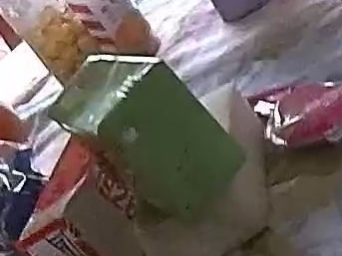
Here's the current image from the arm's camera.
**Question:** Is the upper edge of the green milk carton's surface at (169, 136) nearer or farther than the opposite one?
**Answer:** Nearer

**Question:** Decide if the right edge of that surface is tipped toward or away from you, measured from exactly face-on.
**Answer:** Away

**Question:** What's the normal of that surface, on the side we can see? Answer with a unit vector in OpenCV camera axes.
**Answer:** x=0.19, y=0.14, z=-0.97

